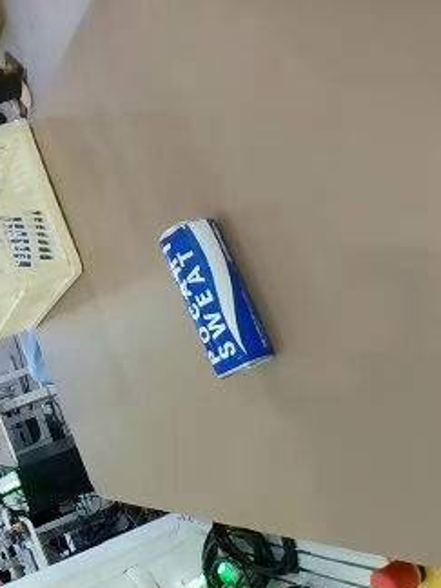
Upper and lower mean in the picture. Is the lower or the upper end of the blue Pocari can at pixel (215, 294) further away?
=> the upper end
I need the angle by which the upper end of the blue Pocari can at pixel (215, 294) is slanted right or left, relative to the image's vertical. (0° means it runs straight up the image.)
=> 25 deg left
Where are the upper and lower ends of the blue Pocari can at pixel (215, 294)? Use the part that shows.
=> (181, 223) and (247, 367)
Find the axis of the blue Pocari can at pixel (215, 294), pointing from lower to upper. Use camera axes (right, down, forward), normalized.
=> [-0.41, -0.89, 0.19]
